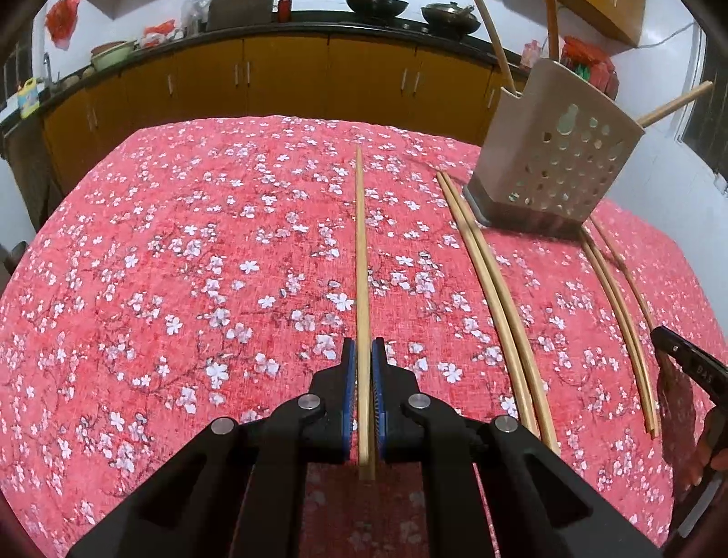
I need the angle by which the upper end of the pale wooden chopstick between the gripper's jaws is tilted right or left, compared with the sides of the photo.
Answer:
1 deg left
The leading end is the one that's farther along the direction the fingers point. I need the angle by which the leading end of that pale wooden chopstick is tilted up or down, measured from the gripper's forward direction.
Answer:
32 deg up
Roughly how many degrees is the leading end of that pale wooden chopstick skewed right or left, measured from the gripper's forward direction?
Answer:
1 deg left
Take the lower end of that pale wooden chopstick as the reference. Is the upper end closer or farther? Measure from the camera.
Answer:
farther
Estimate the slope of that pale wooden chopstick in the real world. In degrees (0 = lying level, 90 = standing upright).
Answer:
4 deg
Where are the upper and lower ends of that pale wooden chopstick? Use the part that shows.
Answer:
(x=359, y=146) and (x=366, y=480)
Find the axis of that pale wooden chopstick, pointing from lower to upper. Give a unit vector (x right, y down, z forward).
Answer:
[-0.02, -0.74, 0.67]
